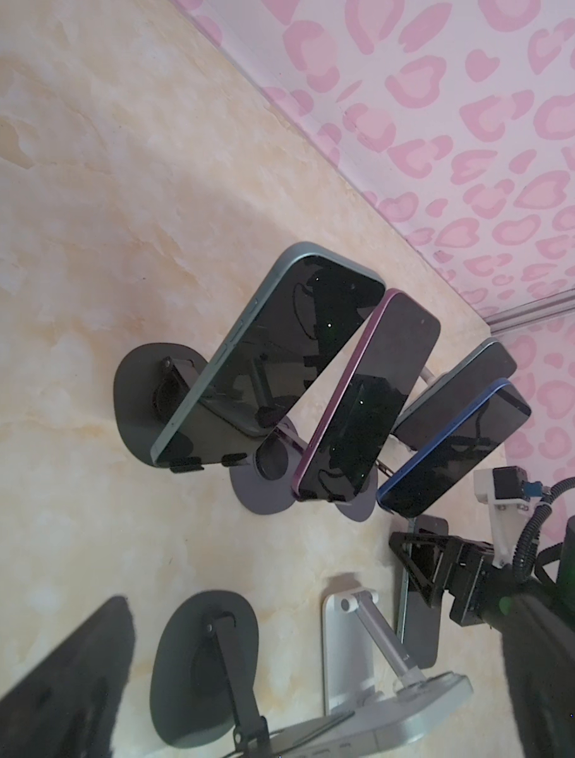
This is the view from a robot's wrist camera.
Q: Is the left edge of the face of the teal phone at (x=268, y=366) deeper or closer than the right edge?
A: closer
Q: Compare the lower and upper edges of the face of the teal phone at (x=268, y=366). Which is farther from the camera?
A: the lower edge
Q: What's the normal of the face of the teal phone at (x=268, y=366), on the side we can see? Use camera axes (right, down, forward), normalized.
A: [0.43, 0.75, -0.50]
